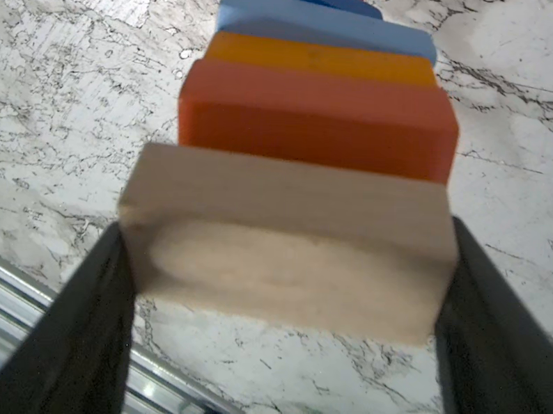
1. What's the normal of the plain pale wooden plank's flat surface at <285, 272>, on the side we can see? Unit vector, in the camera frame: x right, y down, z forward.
(-0.11, 0.74, -0.67)
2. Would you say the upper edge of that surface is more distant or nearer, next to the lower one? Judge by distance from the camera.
Nearer.
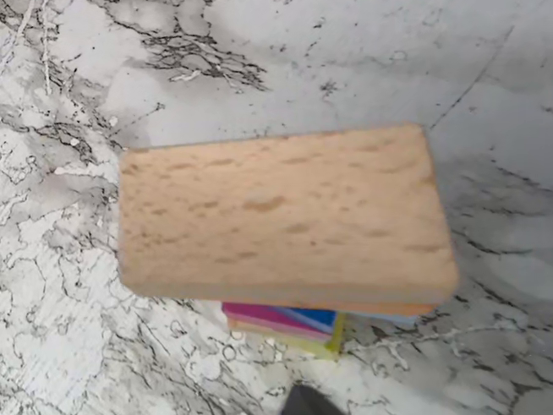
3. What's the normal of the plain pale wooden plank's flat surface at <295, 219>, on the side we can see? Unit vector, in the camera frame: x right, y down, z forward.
(-0.06, -0.29, -0.96)
